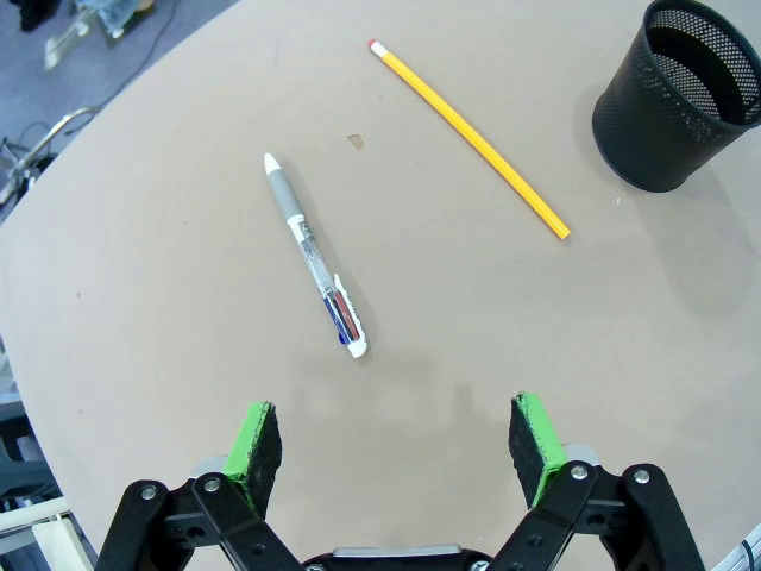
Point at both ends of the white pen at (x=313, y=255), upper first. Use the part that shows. (x=265, y=154) and (x=363, y=355)
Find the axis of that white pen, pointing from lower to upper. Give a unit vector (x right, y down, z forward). [-0.46, -0.88, 0.16]
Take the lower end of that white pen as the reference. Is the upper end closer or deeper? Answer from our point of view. deeper
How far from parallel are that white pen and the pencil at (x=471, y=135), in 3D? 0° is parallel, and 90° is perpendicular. 12°
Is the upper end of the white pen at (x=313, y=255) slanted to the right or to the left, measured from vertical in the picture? to the left
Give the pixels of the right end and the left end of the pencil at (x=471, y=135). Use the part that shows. (x=566, y=236) and (x=369, y=42)
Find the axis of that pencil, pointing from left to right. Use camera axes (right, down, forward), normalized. [0.62, 0.76, -0.18]
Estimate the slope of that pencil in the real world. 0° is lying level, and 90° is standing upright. 0°
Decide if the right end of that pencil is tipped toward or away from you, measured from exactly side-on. toward me
